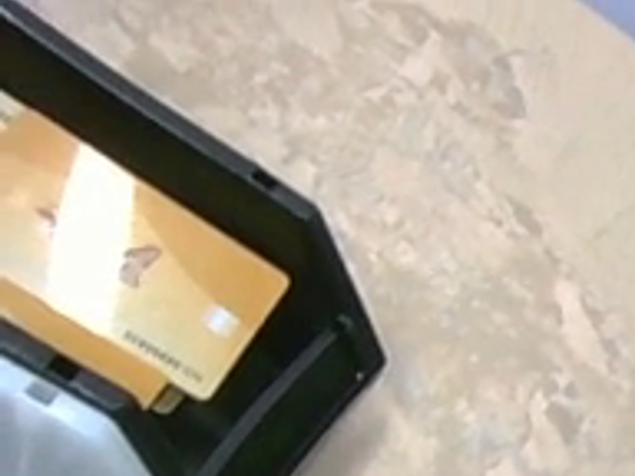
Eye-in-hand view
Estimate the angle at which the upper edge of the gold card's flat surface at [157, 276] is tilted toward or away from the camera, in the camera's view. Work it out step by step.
Normal (right, down, forward): [0.08, -0.34, -0.94]
Result: 18° away from the camera
